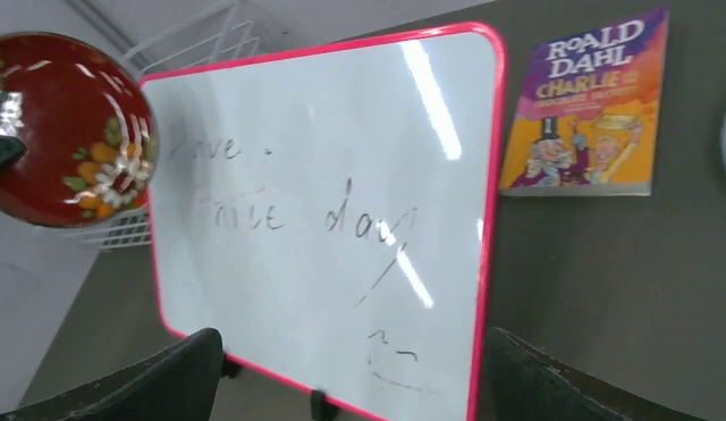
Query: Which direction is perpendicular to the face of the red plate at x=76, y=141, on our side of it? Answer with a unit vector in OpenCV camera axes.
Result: (0.25, 0.03, -0.97)
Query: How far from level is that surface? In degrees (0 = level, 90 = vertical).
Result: 56 degrees
